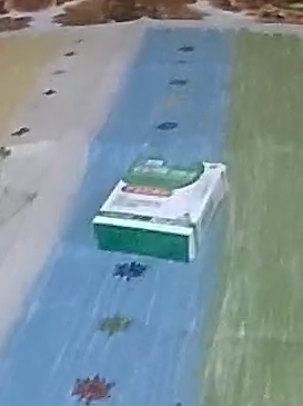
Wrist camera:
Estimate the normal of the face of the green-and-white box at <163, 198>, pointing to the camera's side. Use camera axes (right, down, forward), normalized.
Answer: x=-0.08, y=-0.84, z=-0.54
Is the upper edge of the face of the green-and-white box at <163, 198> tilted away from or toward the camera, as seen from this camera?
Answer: Away
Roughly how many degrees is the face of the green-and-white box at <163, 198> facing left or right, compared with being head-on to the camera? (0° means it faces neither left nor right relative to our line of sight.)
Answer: 7 deg left
